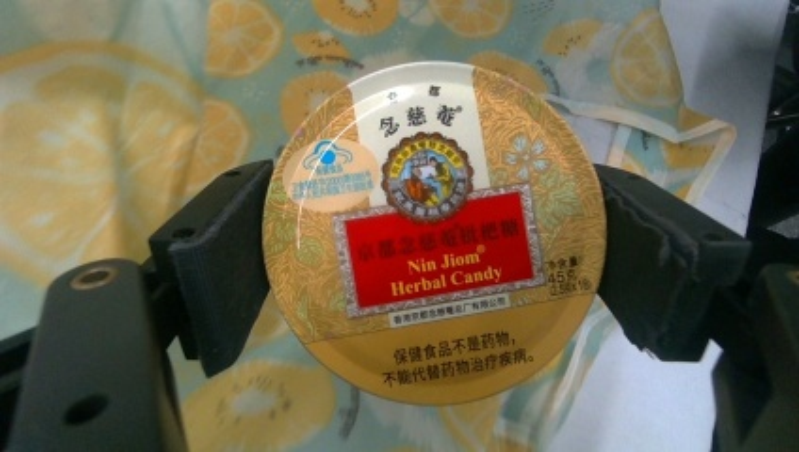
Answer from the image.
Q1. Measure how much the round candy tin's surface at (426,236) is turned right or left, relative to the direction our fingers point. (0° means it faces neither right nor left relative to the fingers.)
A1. right by 2 degrees

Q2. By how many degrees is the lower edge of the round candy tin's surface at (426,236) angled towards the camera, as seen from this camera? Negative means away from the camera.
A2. -2

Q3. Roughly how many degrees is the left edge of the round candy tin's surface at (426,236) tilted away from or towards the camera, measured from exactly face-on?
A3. towards the camera by 6 degrees

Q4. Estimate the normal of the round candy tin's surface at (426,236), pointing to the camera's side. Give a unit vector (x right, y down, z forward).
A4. [0.03, 0.01, -1.00]

